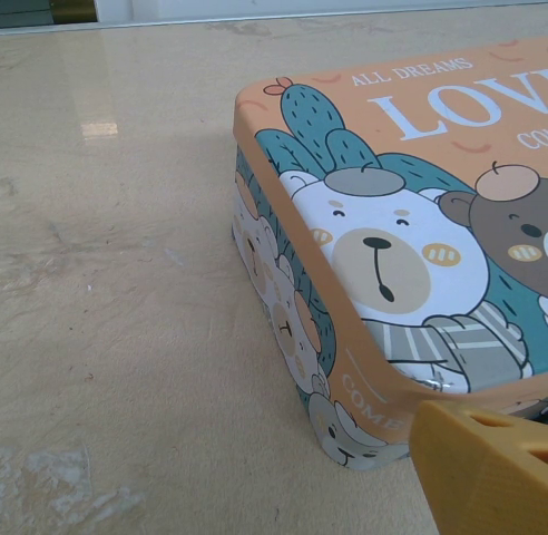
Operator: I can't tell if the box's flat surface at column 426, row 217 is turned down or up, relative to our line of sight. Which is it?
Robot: Up
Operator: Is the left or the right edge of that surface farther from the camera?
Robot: The right edge
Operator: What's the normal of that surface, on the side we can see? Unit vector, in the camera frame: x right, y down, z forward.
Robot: x=0.12, y=-0.62, z=-0.77
